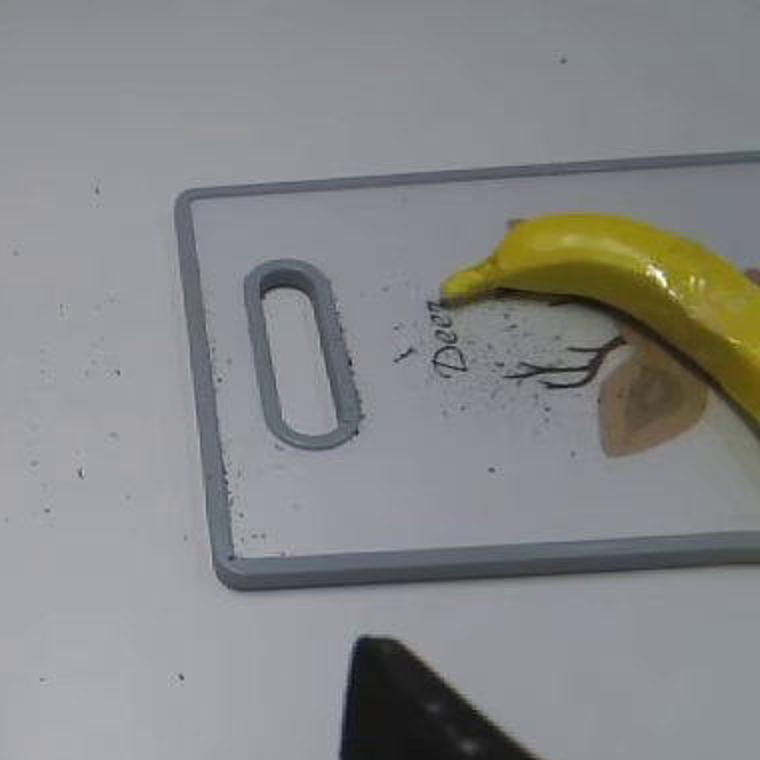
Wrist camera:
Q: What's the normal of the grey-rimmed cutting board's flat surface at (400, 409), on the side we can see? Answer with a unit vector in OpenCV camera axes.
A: x=0.14, y=-0.65, z=-0.75
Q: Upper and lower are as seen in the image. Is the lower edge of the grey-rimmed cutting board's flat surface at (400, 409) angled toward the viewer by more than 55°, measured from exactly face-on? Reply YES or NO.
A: NO
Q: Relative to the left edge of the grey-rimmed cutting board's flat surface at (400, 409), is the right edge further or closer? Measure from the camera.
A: further
